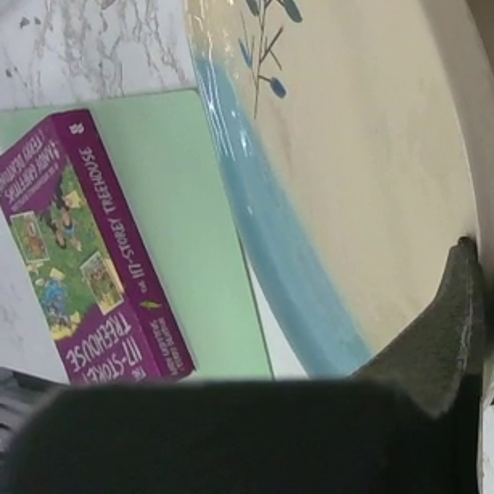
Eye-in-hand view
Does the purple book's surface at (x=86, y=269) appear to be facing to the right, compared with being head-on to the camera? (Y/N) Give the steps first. Normal (right, down, forward): [-0.77, 0.31, -0.55]
Result: N
